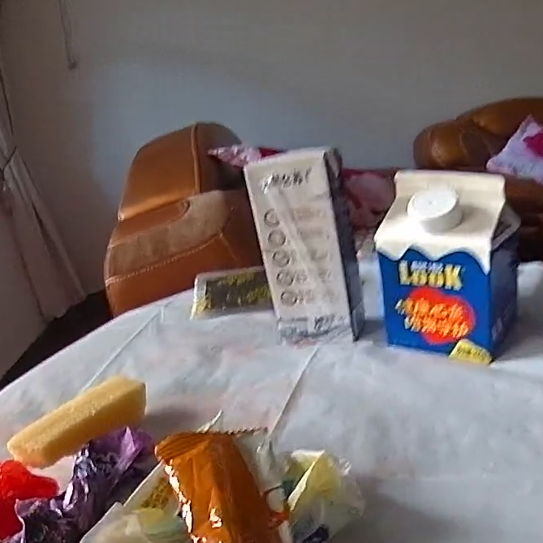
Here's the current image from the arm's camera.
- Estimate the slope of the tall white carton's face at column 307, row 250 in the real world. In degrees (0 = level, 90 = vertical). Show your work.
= Normal (right, down, forward): (-0.33, 0.31, -0.89)
Up: (-0.22, -0.94, -0.25)
Result: 90 degrees
